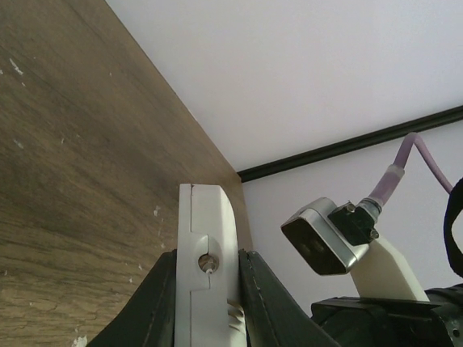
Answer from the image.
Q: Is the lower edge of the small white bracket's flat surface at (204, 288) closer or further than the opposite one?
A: closer
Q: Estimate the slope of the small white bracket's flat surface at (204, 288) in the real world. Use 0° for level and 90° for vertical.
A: 67°
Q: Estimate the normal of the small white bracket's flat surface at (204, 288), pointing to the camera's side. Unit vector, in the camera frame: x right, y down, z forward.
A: (0.06, -0.48, -0.88)
